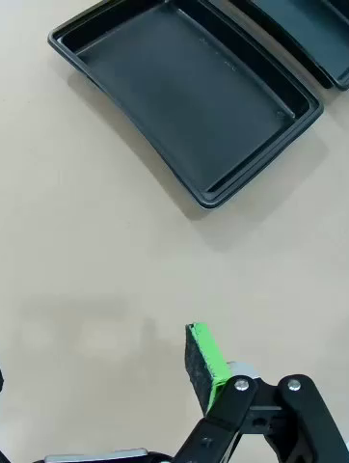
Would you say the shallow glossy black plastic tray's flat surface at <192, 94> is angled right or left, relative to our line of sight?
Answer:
Right
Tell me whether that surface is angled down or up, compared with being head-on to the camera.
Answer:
Up
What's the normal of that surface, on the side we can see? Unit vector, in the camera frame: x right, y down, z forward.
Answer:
(0.13, -0.15, -0.98)
